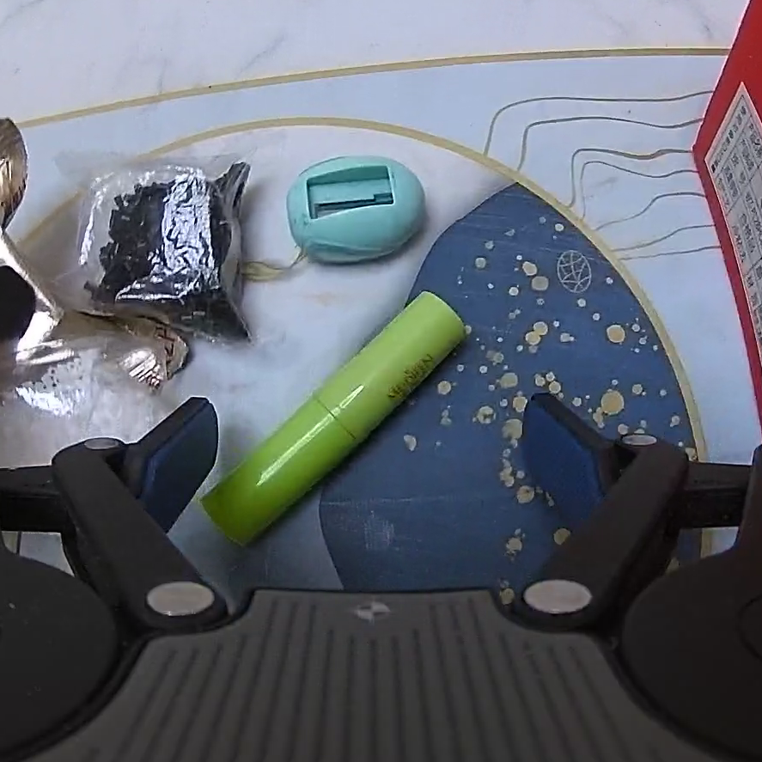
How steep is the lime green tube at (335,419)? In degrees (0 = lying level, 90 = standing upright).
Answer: 3 degrees.
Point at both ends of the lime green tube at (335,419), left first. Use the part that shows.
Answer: (220,528) and (449,306)
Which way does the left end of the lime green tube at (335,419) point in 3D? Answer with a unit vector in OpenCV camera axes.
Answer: (-0.71, 0.70, -0.06)
